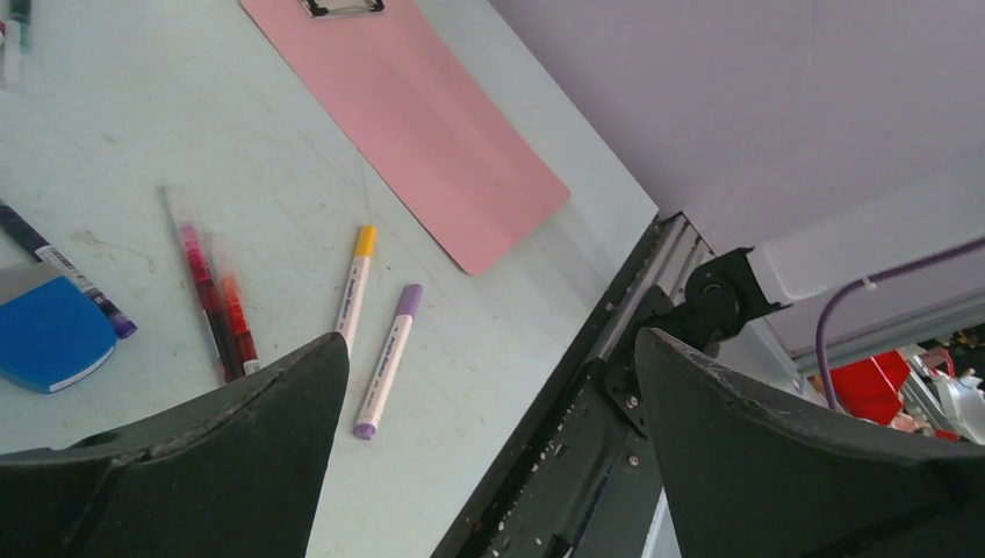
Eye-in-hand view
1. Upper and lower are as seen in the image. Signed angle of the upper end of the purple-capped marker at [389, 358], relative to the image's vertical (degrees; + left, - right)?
-20
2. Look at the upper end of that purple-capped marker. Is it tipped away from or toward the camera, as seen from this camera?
away from the camera
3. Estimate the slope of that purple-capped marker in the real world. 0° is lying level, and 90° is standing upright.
1°
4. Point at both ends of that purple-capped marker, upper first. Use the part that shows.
[417, 283] and [361, 438]
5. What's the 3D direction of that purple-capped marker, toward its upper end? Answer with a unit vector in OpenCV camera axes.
(0.17, -0.74, 0.65)
